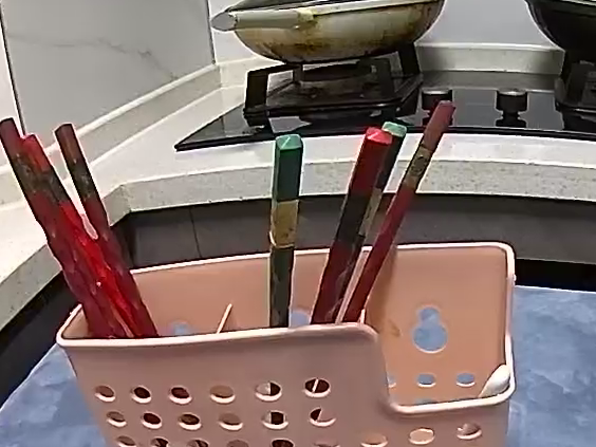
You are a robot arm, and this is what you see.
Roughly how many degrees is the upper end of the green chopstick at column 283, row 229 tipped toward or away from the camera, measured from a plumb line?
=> 23 degrees toward.
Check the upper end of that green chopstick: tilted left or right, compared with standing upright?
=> Right.
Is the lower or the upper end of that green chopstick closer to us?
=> Upper.
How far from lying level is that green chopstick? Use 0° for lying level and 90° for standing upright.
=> 66 degrees.
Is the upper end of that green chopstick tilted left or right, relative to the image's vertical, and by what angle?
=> 3 degrees right.
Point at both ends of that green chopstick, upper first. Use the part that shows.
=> column 290, row 133 and column 279, row 327
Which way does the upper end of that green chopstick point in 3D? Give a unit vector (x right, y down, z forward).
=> x=0.04, y=-0.72, z=-0.69
